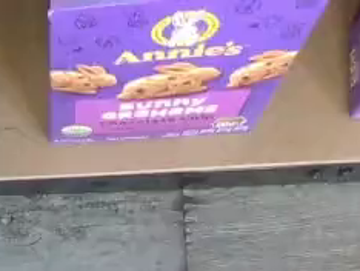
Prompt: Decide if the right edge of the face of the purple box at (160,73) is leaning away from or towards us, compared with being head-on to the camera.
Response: Away.

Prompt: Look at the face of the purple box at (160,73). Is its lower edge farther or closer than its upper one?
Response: Farther.

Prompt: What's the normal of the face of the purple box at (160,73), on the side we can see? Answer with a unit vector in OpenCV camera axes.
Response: [0.08, 0.95, -0.32]

